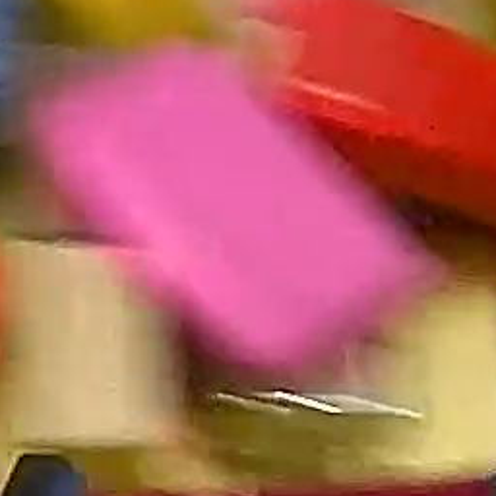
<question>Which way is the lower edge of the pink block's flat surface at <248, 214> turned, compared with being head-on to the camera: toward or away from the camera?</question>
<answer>toward the camera</answer>
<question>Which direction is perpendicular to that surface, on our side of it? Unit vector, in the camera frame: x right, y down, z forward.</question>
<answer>x=0.00, y=-0.52, z=-0.86</answer>
